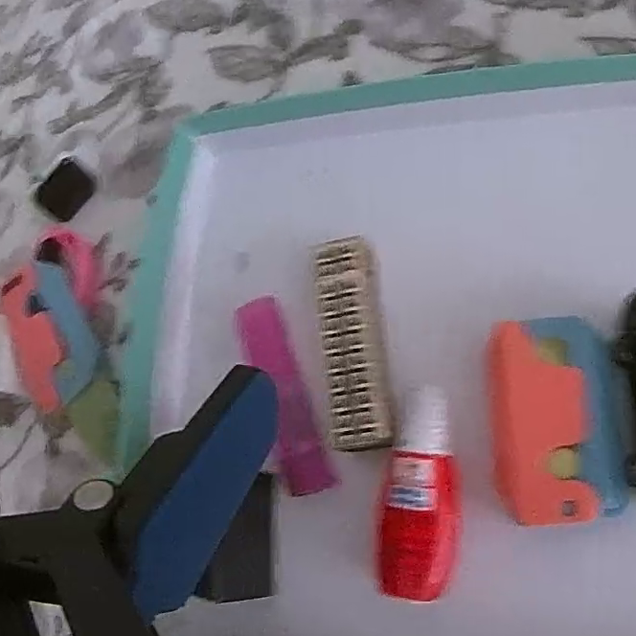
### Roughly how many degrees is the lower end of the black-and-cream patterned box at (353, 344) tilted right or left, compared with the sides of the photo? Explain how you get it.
Ends: lower (367, 451); upper (342, 236)
Result: Right by 7 degrees.

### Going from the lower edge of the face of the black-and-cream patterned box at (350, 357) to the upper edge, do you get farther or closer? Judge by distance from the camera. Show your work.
Normal (right, down, forward): (-0.44, -0.26, -0.86)
Result: Farther.

